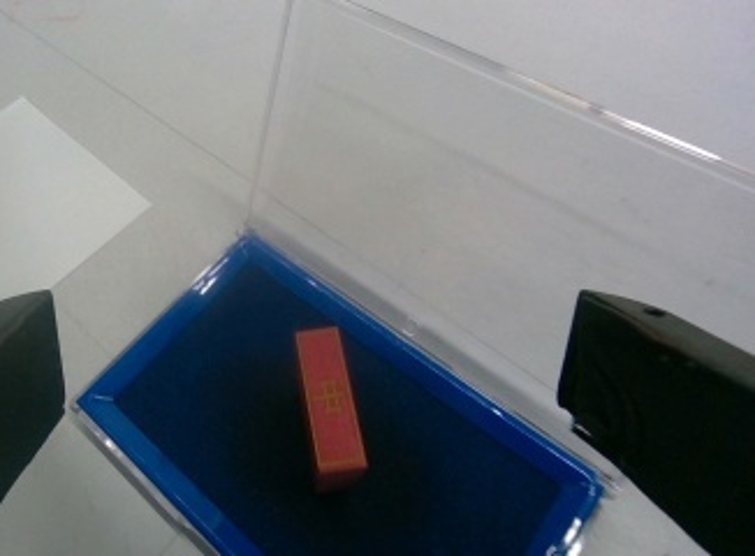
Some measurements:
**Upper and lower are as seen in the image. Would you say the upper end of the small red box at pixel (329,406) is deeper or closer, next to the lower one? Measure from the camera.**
Deeper.

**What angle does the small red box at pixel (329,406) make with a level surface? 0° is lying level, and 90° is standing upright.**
1°.

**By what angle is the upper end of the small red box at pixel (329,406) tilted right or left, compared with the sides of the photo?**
10° left.

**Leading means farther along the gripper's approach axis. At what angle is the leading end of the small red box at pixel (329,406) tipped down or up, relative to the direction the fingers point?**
44° up.

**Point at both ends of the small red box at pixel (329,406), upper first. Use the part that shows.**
(315,329) and (344,489)

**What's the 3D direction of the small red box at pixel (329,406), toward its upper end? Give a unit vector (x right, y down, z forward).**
[-0.22, -0.88, 0.43]

